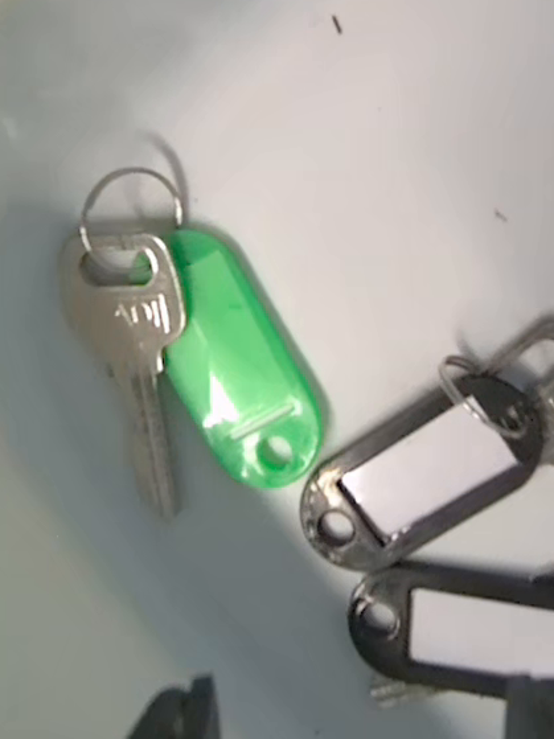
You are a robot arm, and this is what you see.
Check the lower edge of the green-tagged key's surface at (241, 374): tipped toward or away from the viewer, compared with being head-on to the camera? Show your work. Normal (right, down, forward): (-0.15, 0.31, -0.94)
Result: away
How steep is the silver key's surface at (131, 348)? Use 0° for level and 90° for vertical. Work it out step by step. Normal (right, down, forward): (-0.18, 0.34, -0.92)
Up: (-0.19, 0.29, -0.94)
Result: 3 deg
